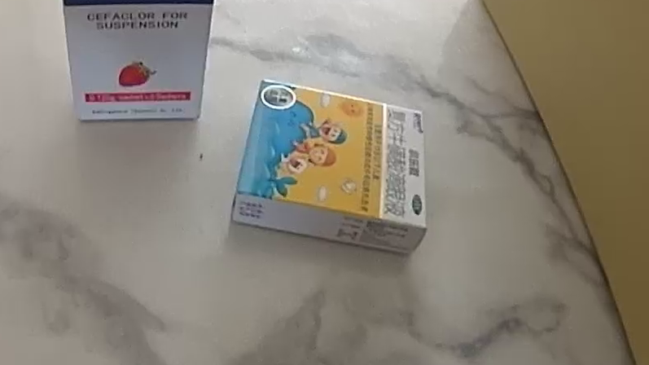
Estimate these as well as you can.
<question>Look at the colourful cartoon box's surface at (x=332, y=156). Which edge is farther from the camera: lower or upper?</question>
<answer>upper</answer>
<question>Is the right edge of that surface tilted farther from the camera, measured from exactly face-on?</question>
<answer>yes</answer>
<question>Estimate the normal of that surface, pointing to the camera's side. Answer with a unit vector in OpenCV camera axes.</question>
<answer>(0.20, -0.60, -0.78)</answer>
